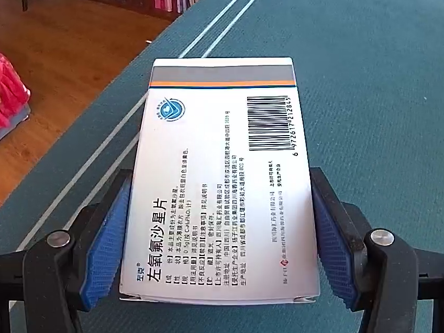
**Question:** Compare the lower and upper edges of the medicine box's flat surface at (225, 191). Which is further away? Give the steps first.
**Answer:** Normal (right, down, forward): (-0.01, -0.44, -0.90)
Result: The upper edge.

